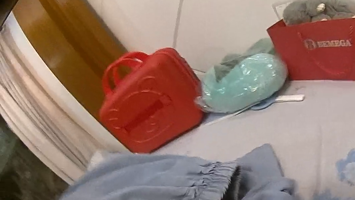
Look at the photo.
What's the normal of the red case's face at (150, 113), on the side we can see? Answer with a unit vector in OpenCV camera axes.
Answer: x=-0.21, y=0.48, z=-0.85
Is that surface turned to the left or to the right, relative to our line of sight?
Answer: left
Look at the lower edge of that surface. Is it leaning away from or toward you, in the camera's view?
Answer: away
